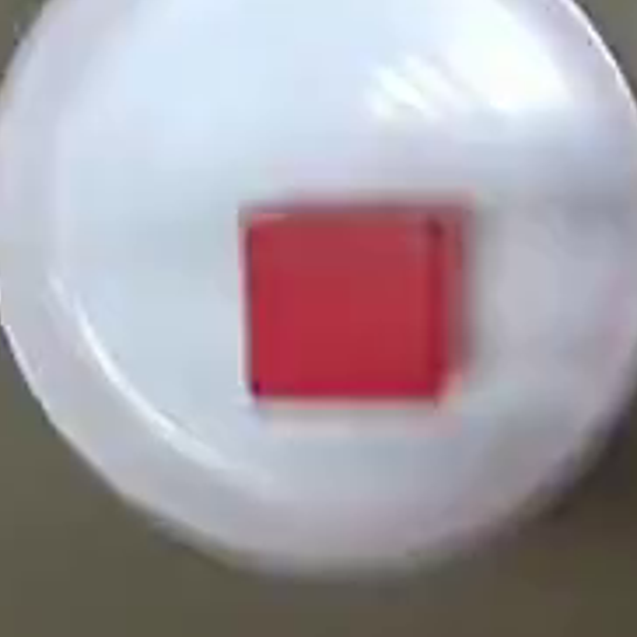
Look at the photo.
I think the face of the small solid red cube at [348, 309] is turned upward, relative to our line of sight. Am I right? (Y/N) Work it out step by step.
Normal (right, down, forward): x=-0.22, y=0.16, z=-0.96
Result: N

